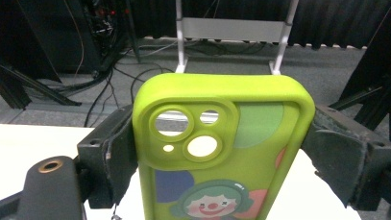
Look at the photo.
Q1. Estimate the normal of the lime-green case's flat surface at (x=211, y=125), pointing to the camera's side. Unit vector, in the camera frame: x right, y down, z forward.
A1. x=0.10, y=0.53, z=-0.84

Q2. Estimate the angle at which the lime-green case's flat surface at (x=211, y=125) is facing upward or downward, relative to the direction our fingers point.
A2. downward by 13°

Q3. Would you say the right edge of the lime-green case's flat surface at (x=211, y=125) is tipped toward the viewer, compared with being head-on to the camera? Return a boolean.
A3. false

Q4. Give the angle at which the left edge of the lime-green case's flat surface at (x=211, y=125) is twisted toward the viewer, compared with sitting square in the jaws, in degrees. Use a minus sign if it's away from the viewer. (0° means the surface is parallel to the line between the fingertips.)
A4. 7

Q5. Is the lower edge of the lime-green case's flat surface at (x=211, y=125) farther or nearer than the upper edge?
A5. farther

